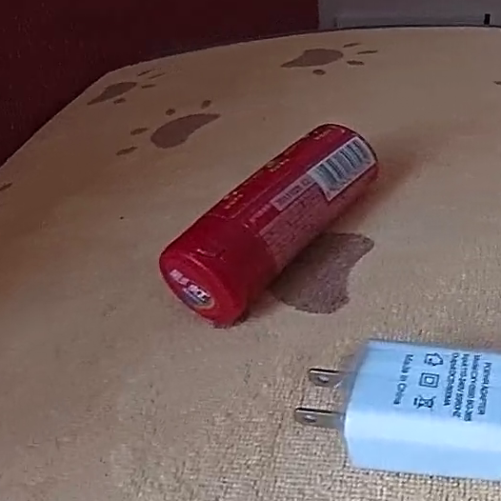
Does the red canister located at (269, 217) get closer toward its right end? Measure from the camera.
No

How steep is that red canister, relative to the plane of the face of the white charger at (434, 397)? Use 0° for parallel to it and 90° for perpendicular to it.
0°

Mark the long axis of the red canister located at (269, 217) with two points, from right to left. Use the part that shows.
(361, 136) and (183, 303)

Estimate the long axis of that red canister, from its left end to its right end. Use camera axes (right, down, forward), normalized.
[0.60, -0.59, 0.54]

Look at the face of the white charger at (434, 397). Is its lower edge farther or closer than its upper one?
Closer

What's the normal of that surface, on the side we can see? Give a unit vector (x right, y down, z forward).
[-0.22, -0.77, -0.60]

